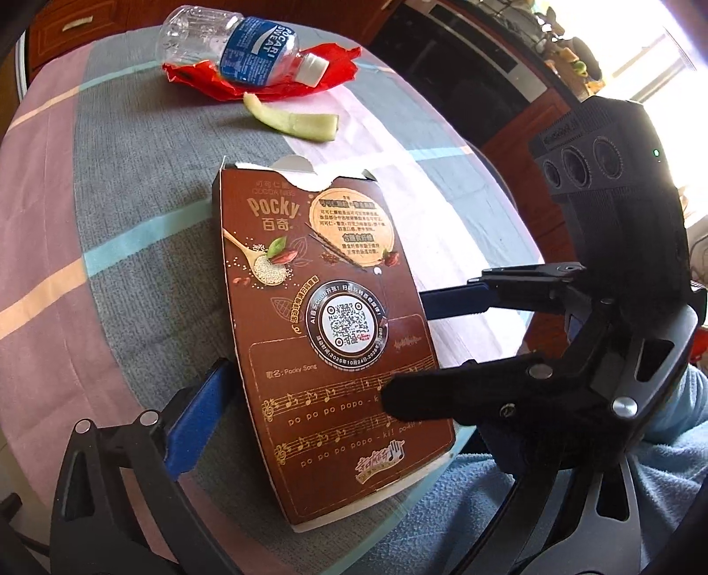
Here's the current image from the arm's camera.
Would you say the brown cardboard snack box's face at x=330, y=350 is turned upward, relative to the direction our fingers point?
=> Yes.
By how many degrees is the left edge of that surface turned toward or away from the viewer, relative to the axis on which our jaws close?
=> 26 deg toward the viewer.
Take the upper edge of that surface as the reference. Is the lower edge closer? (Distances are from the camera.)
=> Yes.
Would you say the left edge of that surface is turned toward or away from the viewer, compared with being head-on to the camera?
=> Toward the viewer.
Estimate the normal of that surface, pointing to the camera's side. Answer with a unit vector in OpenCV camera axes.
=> x=0.48, y=-0.34, z=-0.81
